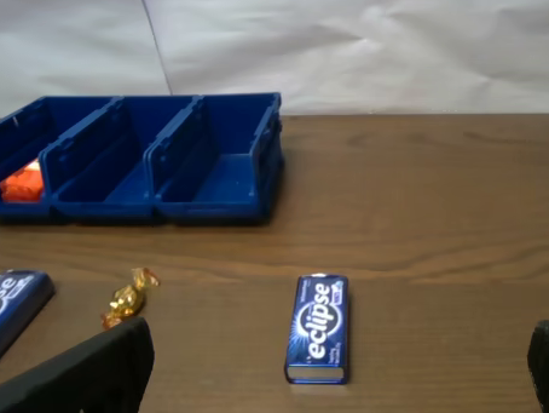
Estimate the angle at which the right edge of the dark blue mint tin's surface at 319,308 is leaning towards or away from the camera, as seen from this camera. 4° towards the camera
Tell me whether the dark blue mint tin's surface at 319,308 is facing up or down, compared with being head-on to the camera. Up
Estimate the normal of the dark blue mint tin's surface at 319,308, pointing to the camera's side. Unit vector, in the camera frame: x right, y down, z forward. [-0.12, -0.79, -0.61]
